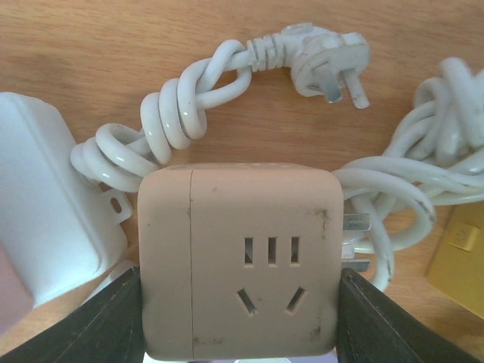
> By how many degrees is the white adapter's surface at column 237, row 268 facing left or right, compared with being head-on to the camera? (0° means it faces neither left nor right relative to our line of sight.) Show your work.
Normal (right, down, forward): x=0.04, y=0.01, z=-1.00
Result: Right by 1 deg.
